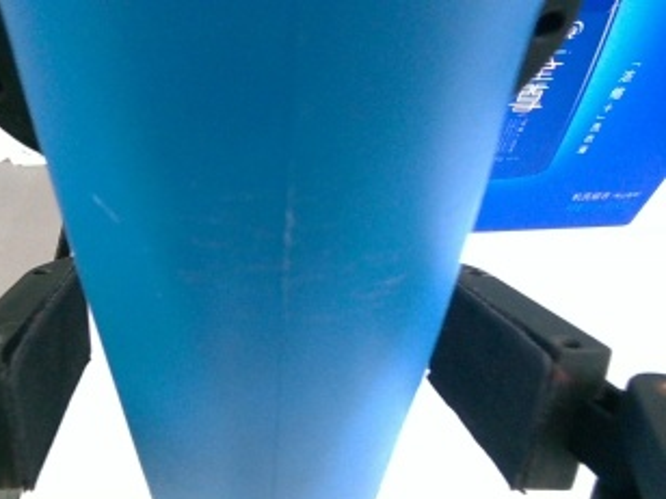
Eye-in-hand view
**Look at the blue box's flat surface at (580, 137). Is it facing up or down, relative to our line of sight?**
Down.

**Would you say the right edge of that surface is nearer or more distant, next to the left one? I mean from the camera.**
More distant.

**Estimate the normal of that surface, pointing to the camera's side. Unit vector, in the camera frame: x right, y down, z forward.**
(0.26, 0.65, -0.72)

